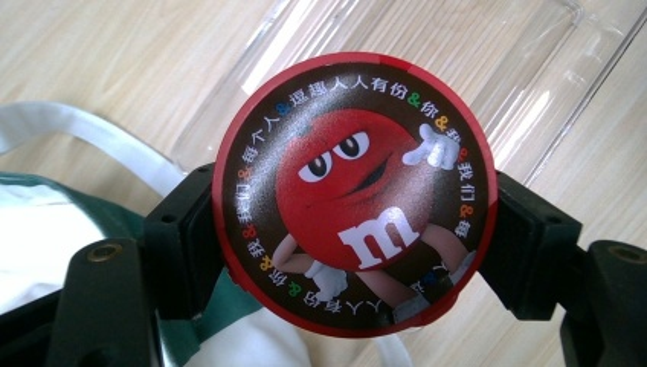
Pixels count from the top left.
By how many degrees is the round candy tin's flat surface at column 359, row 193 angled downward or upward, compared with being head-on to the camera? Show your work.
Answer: Normal (right, down, forward): [0.00, 0.07, -1.00]
Result: 6° down
